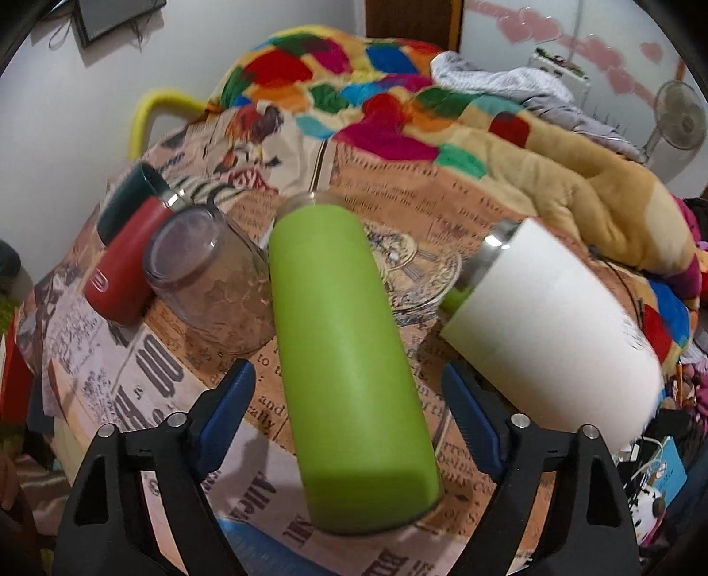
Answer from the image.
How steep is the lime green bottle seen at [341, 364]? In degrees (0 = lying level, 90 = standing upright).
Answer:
4 deg
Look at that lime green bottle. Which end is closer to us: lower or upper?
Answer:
the lower end
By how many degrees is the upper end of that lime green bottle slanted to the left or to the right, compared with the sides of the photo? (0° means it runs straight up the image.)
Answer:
12 deg to the left
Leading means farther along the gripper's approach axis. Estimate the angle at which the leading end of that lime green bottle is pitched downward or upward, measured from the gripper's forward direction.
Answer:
44 deg upward
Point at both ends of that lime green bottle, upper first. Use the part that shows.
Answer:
[308, 192] and [379, 531]
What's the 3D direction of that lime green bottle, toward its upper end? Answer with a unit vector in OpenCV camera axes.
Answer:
x=-0.22, y=-0.83, z=0.51
